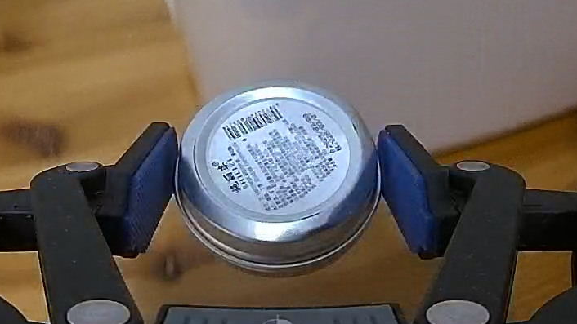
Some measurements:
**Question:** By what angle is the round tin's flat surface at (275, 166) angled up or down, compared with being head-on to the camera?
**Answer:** up by 26°

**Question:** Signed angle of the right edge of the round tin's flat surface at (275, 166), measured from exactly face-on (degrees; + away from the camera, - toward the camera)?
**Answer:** 0

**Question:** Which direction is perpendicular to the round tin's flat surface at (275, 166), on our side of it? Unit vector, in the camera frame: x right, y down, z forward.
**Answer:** [0.03, -0.44, -0.90]

